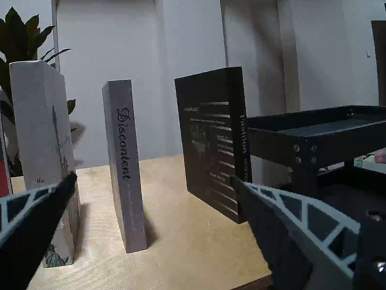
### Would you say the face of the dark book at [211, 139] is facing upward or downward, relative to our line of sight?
Down.

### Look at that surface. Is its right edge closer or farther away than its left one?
Closer.

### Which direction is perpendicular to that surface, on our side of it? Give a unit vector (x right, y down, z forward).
x=-0.85, y=0.20, z=-0.48

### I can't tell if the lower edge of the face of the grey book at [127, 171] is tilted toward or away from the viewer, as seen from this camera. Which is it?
Away.

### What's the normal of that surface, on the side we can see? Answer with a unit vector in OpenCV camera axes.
x=0.36, y=0.18, z=-0.92

